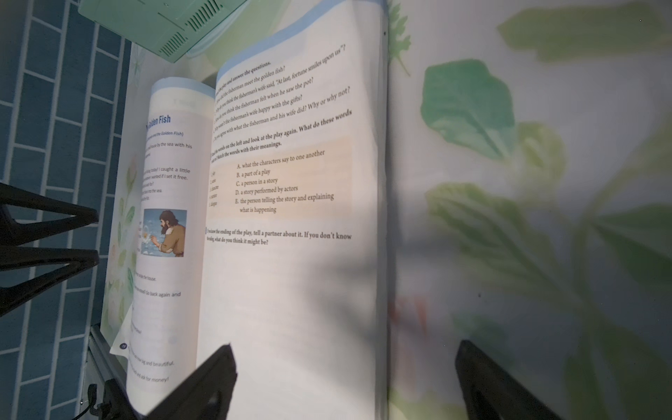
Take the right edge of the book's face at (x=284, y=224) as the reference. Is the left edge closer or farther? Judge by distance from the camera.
Farther.
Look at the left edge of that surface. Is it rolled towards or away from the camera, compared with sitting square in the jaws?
Away.
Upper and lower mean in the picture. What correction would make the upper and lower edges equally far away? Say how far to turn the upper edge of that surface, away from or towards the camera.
Turn it 4 deg towards the camera.
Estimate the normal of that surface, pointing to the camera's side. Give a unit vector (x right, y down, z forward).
(-0.48, -0.10, -0.87)
